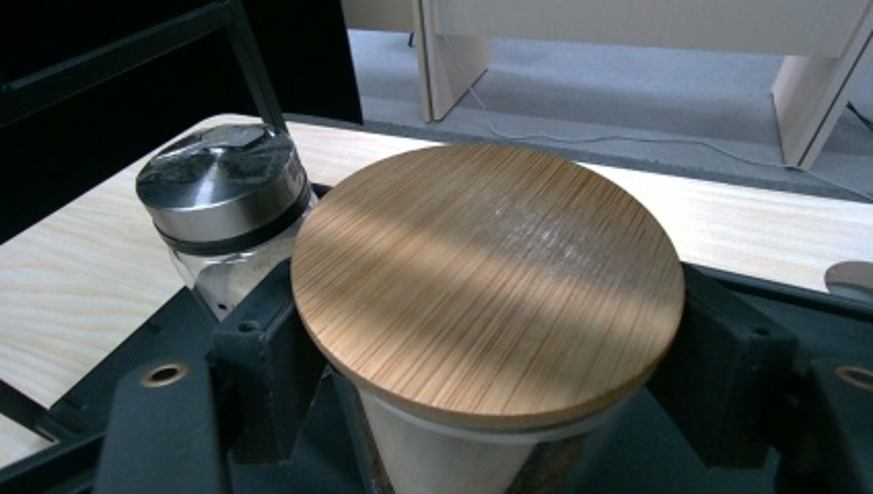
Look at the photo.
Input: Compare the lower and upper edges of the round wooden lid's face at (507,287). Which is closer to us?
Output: lower
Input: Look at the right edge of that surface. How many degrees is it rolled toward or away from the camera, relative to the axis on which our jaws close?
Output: 1° toward
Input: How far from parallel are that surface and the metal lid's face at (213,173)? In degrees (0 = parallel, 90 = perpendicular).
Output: 3°
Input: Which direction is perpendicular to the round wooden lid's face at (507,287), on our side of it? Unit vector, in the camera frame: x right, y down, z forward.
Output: x=0.00, y=-0.69, z=-0.72
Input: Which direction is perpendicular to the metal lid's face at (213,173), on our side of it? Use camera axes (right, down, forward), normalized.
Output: x=-0.05, y=-0.68, z=-0.73
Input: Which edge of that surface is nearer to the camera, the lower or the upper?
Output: lower
